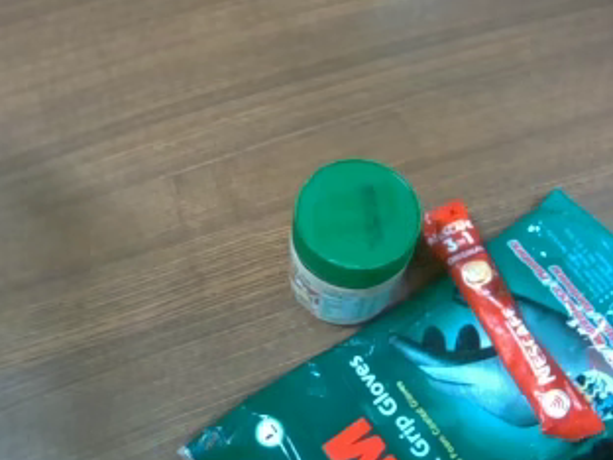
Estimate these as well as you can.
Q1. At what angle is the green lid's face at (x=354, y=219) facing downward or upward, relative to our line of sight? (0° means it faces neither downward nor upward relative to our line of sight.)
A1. Upward by 28°.

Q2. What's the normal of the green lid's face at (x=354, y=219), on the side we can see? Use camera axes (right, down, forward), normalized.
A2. (0.02, -0.45, -0.89)

